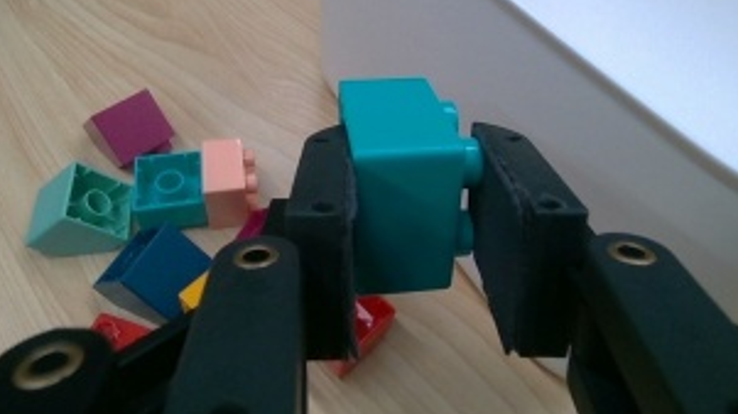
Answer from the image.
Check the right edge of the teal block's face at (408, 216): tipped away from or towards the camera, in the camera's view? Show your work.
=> Normal (right, down, forward): (0.11, 0.48, -0.87)
Result: Away from the camera
